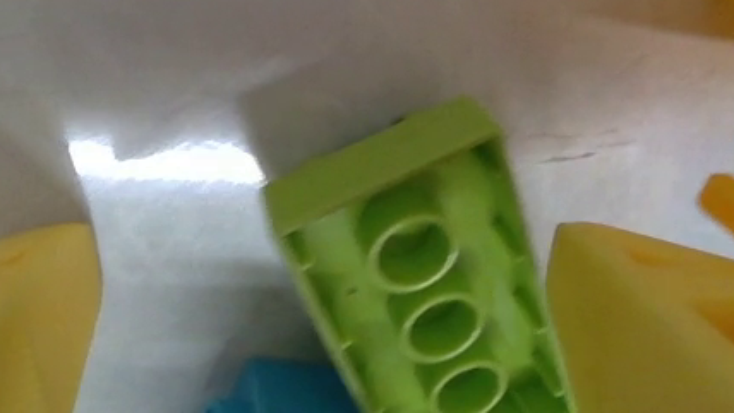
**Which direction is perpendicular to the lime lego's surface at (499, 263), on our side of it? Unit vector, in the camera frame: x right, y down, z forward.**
(0.30, 0.59, -0.75)

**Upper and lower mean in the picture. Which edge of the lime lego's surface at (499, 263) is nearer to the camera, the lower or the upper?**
Upper

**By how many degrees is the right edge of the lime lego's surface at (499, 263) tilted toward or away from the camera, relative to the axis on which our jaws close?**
Away by 14°

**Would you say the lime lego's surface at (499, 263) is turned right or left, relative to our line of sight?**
Right

